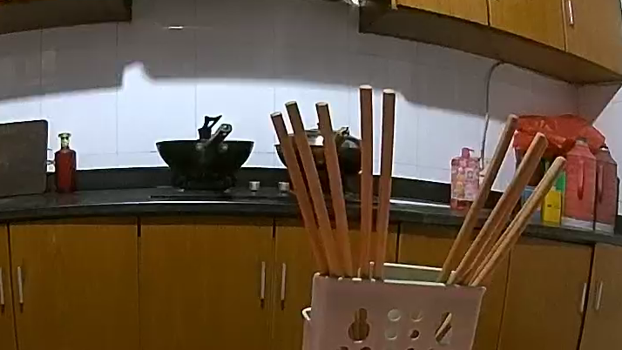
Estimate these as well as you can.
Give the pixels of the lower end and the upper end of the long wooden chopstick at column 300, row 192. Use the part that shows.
column 323, row 273 and column 275, row 112
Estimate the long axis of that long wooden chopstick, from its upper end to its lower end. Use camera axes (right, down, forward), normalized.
x=0.24, y=0.90, z=0.36
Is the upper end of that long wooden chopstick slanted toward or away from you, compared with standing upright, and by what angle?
Toward by 23°.
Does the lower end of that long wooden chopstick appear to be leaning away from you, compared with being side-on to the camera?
Yes.
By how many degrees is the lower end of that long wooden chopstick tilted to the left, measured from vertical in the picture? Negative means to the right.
-17
